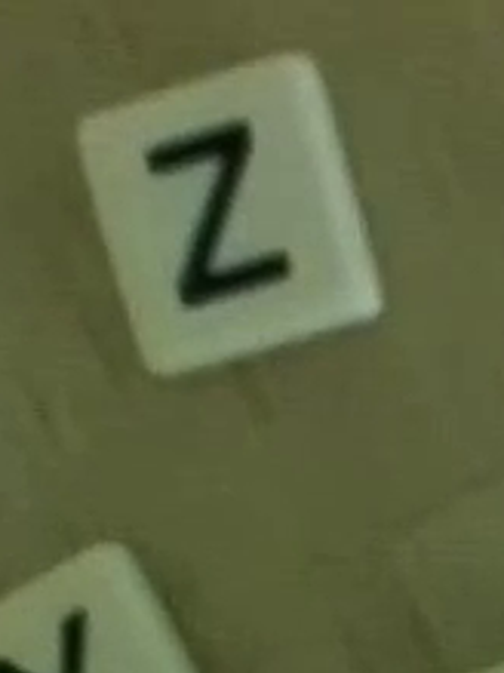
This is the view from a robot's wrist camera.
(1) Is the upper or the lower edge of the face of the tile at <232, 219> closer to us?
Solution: Lower.
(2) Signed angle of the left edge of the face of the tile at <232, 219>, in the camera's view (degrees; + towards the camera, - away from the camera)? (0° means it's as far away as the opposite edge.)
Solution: -21
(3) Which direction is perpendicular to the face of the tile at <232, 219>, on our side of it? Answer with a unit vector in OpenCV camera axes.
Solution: x=-0.36, y=-0.10, z=-0.93
